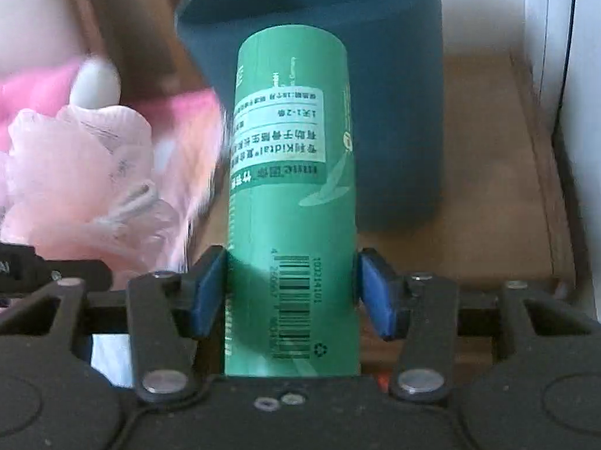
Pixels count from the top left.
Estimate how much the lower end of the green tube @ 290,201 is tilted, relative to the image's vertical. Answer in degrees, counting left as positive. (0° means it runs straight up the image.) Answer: 0
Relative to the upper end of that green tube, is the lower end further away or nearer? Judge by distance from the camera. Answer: Nearer.
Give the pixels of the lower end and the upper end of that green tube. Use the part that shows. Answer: 290,377 and 291,24
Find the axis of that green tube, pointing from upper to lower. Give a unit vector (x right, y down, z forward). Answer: (0.00, 0.98, -0.18)
